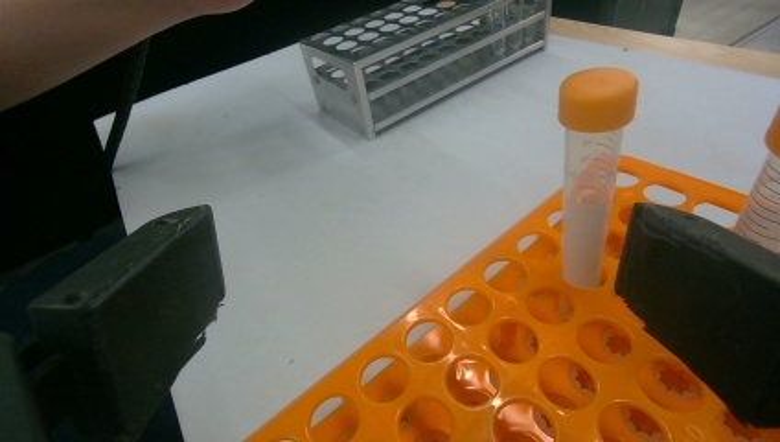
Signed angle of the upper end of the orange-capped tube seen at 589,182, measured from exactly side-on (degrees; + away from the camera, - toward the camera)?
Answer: -40
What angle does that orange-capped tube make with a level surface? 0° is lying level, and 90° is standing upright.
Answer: 85 degrees.
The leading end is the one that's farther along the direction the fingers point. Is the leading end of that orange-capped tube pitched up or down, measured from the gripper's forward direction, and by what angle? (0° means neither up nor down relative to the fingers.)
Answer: Down by 67 degrees.
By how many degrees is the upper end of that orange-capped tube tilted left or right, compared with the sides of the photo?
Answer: Right by 6 degrees.
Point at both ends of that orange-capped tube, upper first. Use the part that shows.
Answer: 601,69 and 578,288
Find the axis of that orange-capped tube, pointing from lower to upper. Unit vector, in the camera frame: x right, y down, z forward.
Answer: x=-0.23, y=-0.74, z=-0.63
